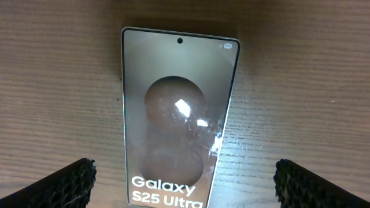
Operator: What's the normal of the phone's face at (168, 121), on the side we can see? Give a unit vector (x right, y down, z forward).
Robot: [-0.08, 0.39, -0.92]
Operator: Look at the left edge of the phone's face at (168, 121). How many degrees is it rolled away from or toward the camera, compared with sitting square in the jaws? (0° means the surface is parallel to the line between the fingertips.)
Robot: Away by 4 deg.
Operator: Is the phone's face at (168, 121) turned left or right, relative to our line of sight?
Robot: Left.
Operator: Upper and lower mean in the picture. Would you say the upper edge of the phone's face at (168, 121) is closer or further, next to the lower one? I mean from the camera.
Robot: Closer.
